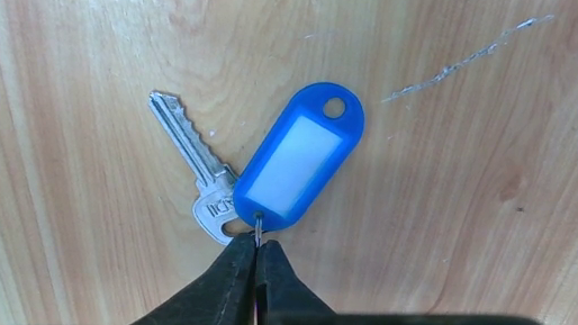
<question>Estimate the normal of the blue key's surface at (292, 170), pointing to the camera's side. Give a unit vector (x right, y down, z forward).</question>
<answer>(-0.06, 0.42, -0.91)</answer>
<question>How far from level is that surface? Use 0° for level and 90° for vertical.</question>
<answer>4 degrees</answer>
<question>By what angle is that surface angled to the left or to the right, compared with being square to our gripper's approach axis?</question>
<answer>Left by 5 degrees</answer>
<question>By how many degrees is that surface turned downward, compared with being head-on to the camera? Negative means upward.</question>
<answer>26</answer>
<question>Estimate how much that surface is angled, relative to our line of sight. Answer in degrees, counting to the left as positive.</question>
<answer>4</answer>
